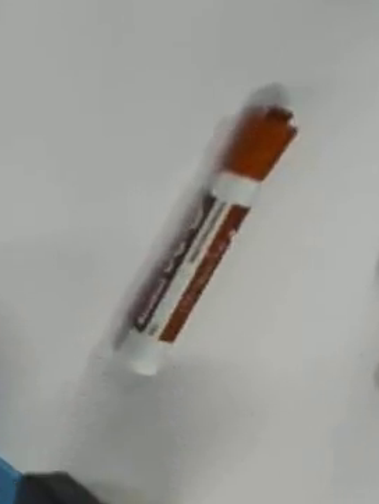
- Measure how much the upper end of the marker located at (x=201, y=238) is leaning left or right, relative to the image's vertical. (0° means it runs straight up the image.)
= Right by 30 degrees.
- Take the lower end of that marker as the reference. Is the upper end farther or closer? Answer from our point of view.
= Closer.
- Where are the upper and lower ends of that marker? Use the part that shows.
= (x=282, y=95) and (x=127, y=369)
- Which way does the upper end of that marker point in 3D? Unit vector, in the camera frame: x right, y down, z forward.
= x=0.41, y=-0.89, z=-0.19
